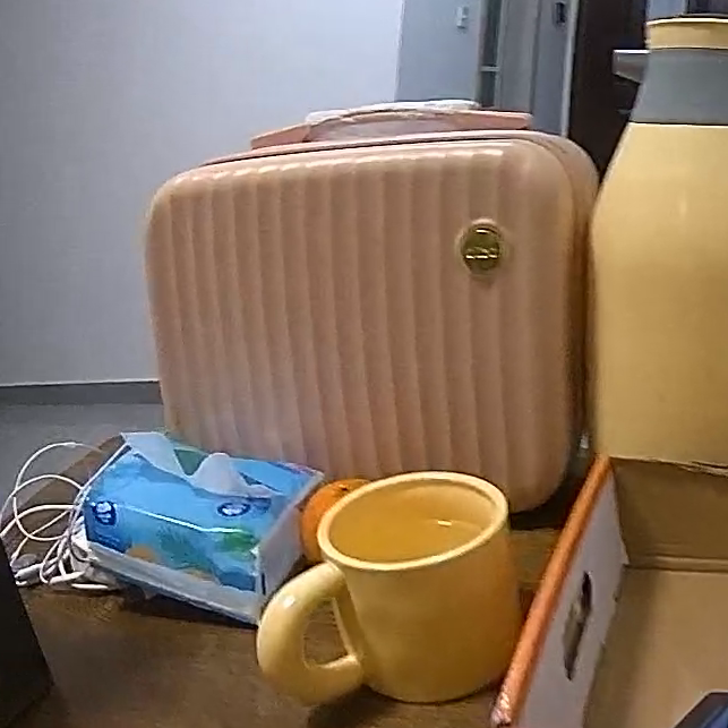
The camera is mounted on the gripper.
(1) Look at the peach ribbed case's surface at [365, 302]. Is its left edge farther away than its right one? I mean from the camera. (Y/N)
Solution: Y
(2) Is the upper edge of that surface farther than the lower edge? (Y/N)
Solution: N
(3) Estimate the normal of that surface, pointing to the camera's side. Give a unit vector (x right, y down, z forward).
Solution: (-0.39, 0.29, -0.87)
